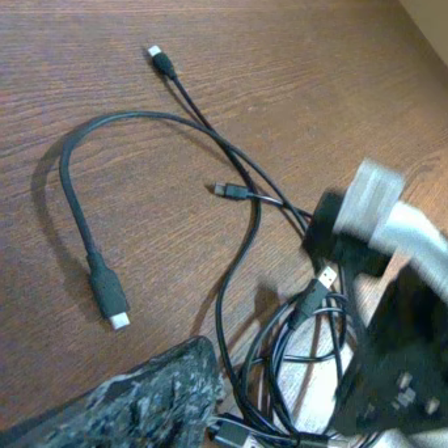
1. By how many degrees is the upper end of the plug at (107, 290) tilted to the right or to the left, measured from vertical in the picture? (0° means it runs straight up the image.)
22 degrees to the left
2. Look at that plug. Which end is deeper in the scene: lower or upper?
The upper end
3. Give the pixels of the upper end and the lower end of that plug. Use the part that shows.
(92, 253) and (122, 327)
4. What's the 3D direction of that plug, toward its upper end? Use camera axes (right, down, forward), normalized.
x=-0.37, y=-0.89, z=0.27
